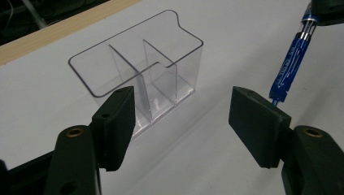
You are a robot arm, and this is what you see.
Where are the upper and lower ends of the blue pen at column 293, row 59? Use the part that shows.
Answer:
column 317, row 4 and column 273, row 104
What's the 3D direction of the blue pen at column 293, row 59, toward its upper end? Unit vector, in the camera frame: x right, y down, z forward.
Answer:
(0.36, -0.93, -0.07)
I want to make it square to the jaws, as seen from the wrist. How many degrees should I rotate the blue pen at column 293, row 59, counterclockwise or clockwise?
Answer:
turn it 22° counterclockwise
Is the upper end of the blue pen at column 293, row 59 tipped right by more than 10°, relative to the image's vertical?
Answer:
yes
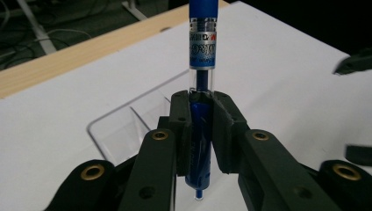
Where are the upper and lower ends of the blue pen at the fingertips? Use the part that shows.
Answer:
column 204, row 0 and column 199, row 200
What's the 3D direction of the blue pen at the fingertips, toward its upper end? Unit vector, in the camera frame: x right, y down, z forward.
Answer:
(0.01, -0.99, -0.17)
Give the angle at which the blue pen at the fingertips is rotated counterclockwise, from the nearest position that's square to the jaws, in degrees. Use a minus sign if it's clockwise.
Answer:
-1
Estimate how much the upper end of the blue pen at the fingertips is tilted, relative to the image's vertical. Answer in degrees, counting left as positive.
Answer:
-1
